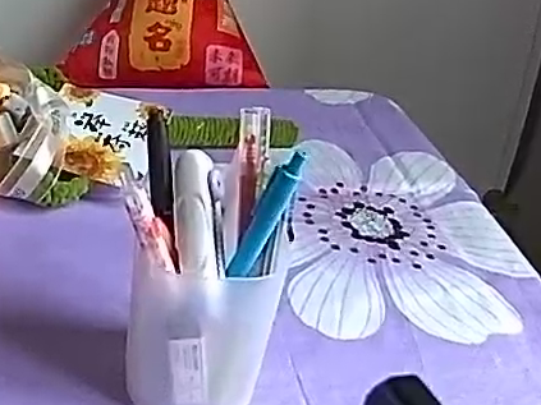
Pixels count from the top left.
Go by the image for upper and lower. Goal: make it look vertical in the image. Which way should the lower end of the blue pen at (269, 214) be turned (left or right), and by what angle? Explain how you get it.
Ends: lower (236, 280); upper (301, 149)
Result: turn it 27° right

